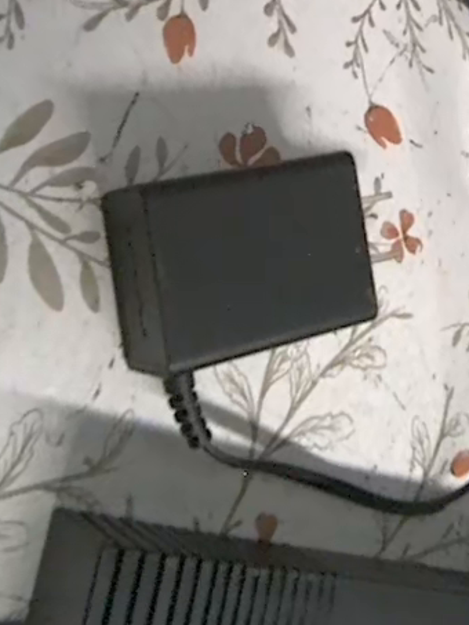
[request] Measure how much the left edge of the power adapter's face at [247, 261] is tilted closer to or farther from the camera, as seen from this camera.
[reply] Closer to the camera by 26°
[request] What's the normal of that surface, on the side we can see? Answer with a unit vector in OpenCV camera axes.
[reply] [0.42, 0.03, -0.90]
